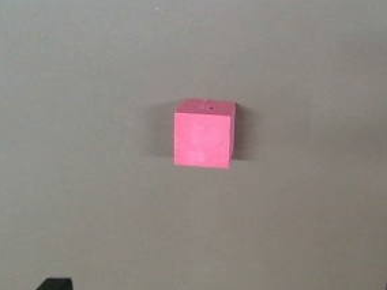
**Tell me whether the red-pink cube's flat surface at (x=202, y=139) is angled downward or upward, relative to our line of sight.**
Down.

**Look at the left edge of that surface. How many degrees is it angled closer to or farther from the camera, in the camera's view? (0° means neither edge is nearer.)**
11 deg farther.

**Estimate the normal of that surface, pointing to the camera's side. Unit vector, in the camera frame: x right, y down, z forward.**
[-0.19, 0.32, -0.93]

